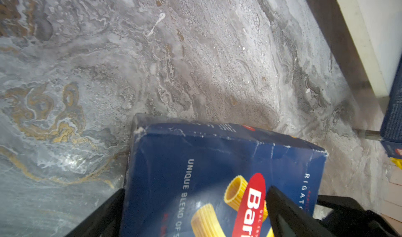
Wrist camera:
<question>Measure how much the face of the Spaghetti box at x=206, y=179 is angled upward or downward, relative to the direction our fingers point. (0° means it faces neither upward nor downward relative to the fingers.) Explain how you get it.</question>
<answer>Normal (right, down, forward): [0.43, 0.12, -0.90]
Fingers: [-0.04, -0.47, 0.88]
Result: up by 20°</answer>
